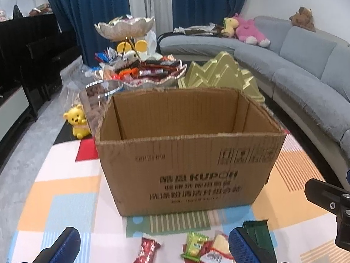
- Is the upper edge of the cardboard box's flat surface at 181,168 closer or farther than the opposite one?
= Closer.
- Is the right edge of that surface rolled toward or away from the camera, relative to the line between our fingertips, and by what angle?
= 2 degrees away from the camera.
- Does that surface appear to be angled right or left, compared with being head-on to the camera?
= Right.
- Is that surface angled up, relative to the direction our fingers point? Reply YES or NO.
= NO
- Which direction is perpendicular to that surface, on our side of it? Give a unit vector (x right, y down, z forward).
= (0.12, 0.56, -0.82)
